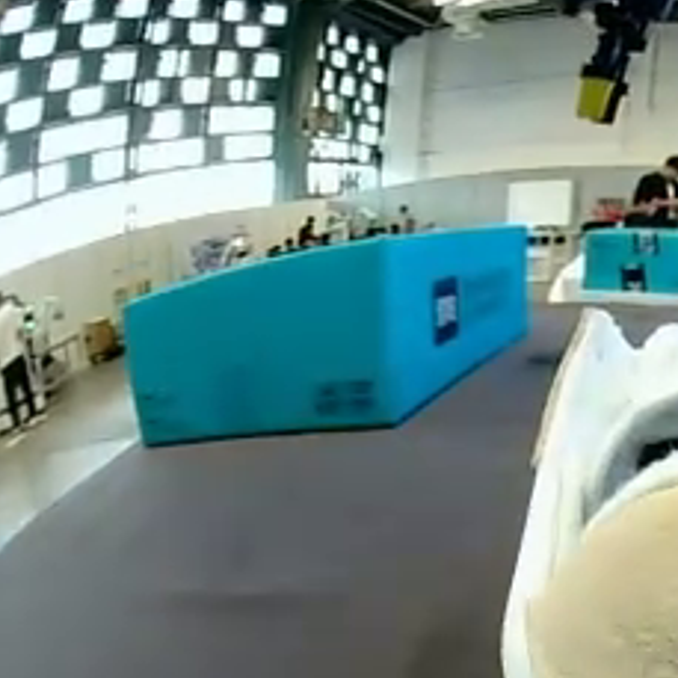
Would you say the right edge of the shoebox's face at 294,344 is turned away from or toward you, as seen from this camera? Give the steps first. Normal (right, down, forward): [-0.51, 0.22, -0.83]
Result: Toward me
